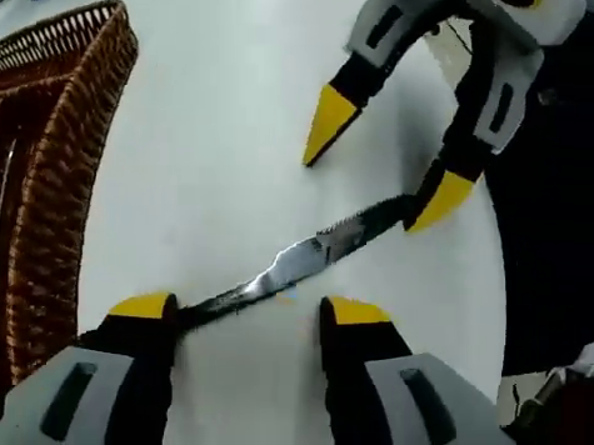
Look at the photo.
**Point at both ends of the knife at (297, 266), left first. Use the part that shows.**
(176, 323) and (410, 192)

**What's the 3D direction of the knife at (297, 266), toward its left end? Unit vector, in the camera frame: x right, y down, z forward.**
(-0.85, 0.45, -0.29)

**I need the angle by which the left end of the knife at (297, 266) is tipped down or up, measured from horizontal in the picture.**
Down by 29 degrees.

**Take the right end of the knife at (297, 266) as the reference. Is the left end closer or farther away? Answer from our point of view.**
Closer.

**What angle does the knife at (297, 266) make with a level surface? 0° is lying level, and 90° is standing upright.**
0 degrees.

